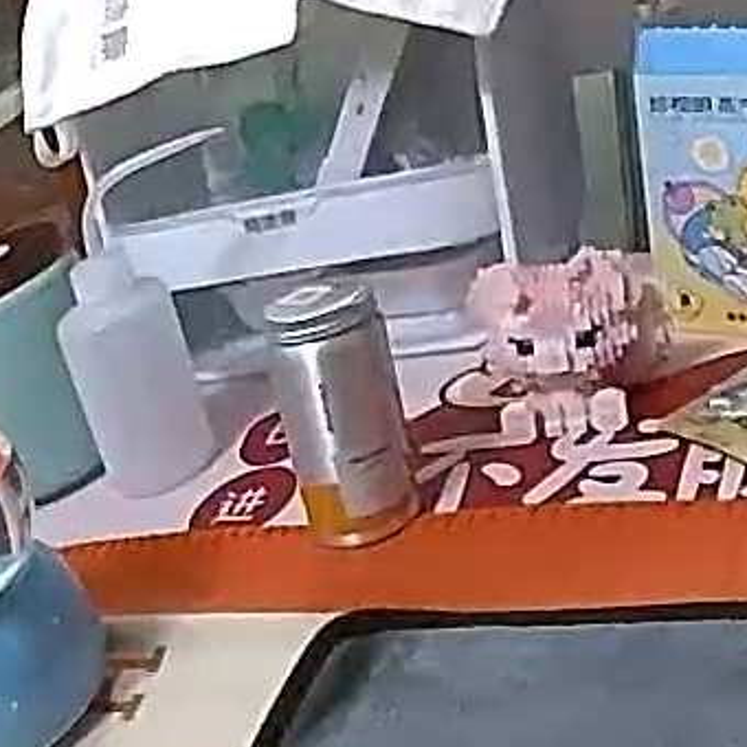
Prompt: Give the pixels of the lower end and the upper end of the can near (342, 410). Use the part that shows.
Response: (371, 542) and (316, 278)

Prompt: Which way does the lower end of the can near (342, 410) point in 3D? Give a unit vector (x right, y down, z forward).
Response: (0.21, 0.93, 0.32)

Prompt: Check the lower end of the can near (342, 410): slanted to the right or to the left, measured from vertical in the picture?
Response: To the right

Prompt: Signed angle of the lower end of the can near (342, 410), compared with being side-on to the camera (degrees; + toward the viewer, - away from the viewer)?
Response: -20

